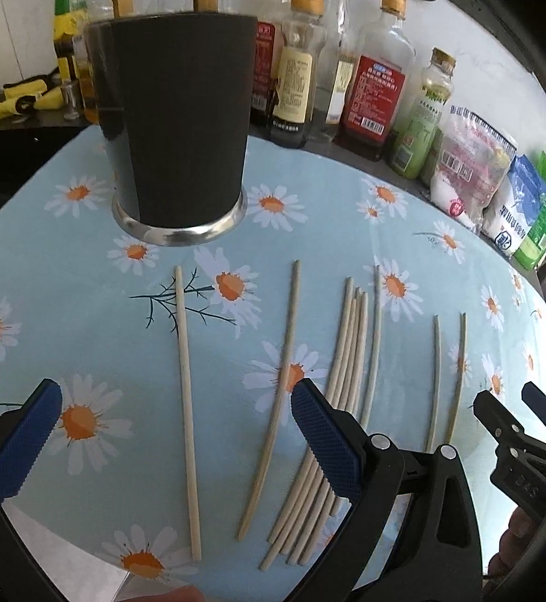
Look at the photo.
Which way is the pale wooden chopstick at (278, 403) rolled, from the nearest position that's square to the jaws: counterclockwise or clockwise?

Clockwise

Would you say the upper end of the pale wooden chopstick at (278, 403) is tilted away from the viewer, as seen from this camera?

Yes

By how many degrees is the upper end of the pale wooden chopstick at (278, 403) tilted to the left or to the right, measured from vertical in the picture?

To the right by 12°

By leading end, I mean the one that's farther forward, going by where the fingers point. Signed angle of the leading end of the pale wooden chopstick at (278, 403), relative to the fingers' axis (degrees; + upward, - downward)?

48

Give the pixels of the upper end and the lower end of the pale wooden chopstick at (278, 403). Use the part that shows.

(296, 260) and (239, 541)

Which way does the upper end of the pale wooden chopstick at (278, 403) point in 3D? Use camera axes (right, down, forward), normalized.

(0.12, -0.85, 0.51)

